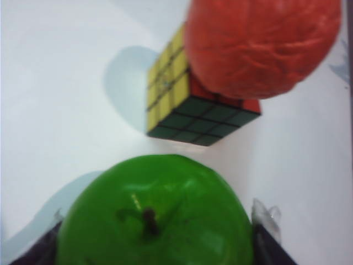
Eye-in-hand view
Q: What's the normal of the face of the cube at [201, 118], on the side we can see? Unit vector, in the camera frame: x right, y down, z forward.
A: [0.06, 0.90, -0.43]
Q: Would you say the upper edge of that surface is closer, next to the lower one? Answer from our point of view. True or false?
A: true
